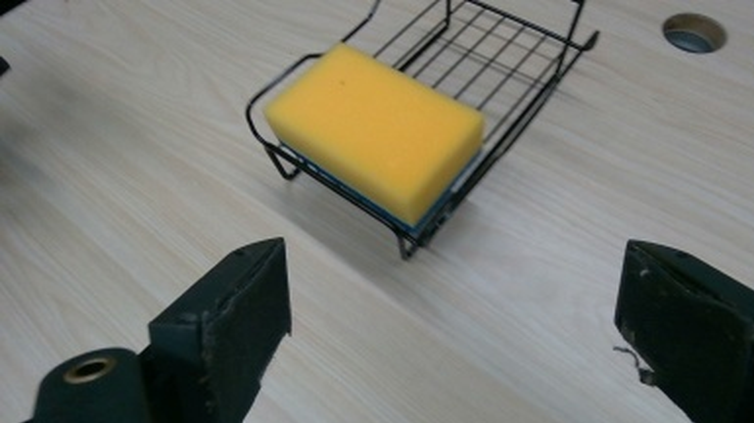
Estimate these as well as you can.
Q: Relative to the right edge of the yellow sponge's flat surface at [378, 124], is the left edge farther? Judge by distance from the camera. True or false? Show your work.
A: Normal (right, down, forward): x=-0.14, y=-0.49, z=-0.86
Result: true
